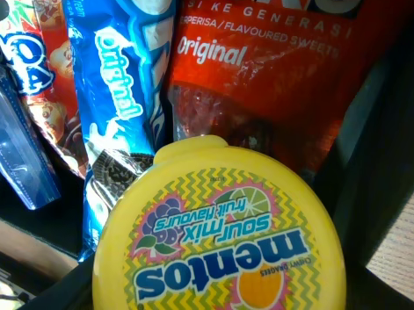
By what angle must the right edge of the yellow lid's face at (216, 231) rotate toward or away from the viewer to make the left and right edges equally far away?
turn it 1° away from the viewer
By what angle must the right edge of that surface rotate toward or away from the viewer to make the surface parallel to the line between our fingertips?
turn it 1° away from the viewer
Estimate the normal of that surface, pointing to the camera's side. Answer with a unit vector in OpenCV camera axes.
x=-0.04, y=-0.34, z=-0.94
